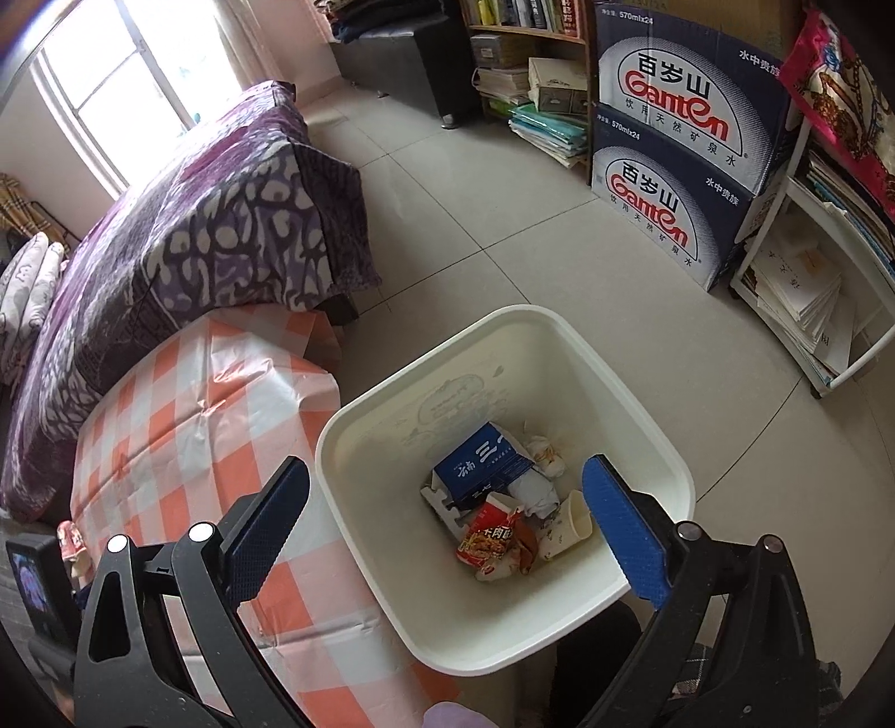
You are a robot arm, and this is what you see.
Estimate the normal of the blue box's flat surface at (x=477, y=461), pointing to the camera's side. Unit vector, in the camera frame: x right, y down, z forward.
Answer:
(-0.43, -0.16, -0.89)
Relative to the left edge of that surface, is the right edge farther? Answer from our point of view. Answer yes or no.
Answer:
no
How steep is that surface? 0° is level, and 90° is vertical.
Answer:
21 degrees
